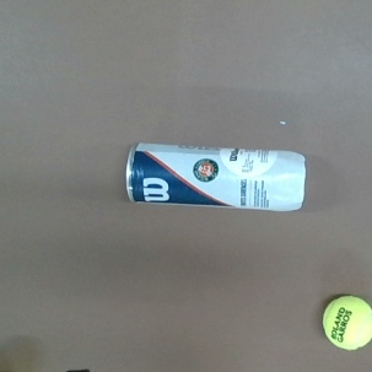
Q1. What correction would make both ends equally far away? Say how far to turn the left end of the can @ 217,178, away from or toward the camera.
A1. Turn it toward the camera by 6 degrees.

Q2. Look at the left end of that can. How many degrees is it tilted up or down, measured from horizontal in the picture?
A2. Up by 2 degrees.

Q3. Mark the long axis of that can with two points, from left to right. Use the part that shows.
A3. 127,174 and 304,181

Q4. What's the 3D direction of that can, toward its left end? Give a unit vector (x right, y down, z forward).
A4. [-0.99, -0.04, 0.16]

